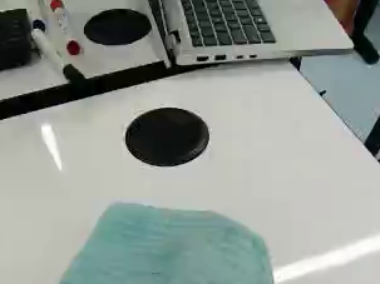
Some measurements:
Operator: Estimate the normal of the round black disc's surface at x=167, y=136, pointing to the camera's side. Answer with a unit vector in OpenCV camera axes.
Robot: x=-0.01, y=-0.77, z=-0.63
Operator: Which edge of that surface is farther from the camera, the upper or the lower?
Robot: Upper.
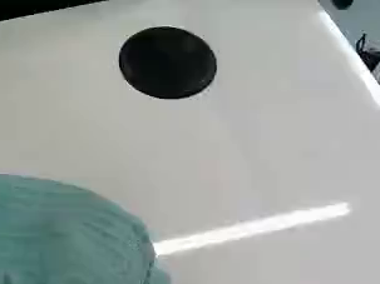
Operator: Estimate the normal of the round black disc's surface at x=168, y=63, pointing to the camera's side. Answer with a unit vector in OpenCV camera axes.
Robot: x=0.28, y=-0.66, z=-0.70
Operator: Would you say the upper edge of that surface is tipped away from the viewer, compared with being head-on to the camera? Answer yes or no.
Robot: Yes.
